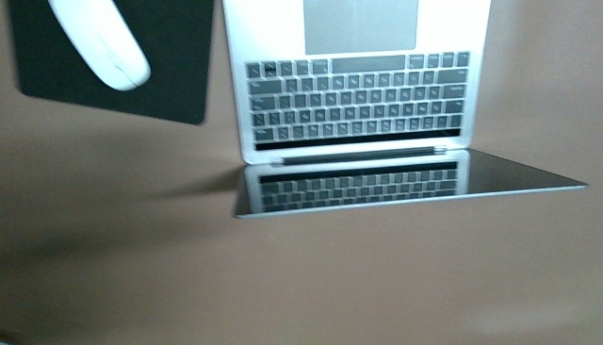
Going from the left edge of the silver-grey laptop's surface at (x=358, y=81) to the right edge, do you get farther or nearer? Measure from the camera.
Farther.
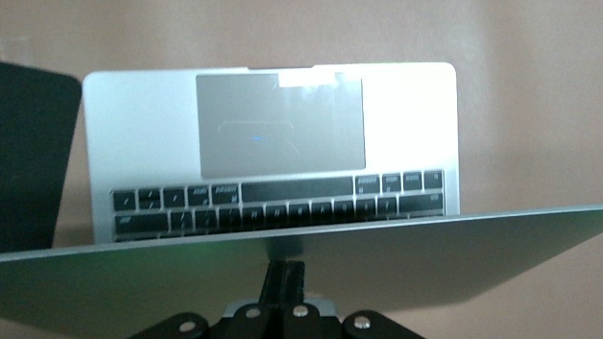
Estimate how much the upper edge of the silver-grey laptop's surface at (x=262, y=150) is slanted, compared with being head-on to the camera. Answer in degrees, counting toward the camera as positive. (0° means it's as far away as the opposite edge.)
2
